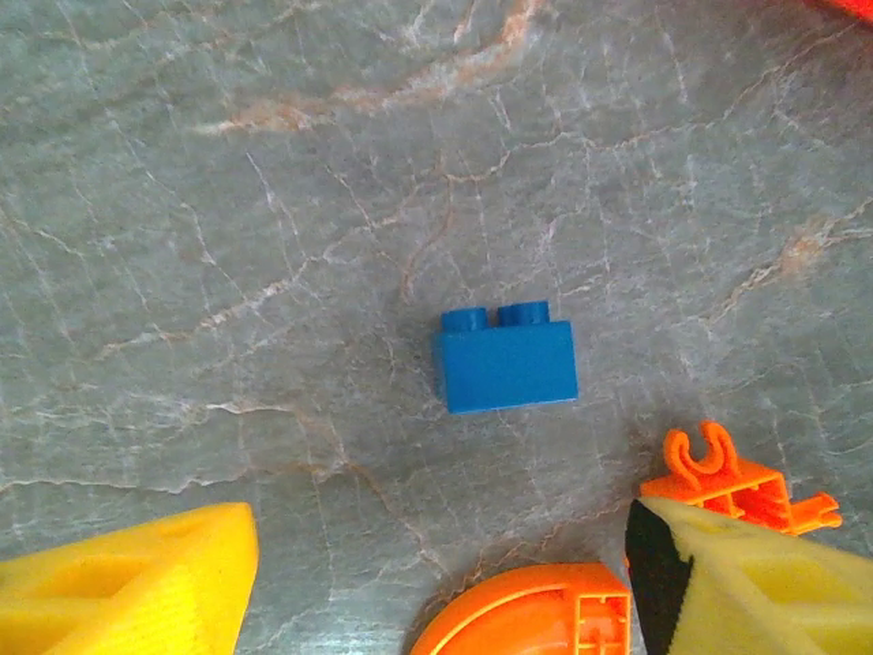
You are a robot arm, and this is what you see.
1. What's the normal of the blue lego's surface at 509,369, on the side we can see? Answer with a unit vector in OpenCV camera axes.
(0.10, -0.03, -0.99)
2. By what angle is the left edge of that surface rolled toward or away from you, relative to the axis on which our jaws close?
6 degrees toward me
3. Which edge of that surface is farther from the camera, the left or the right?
the right edge
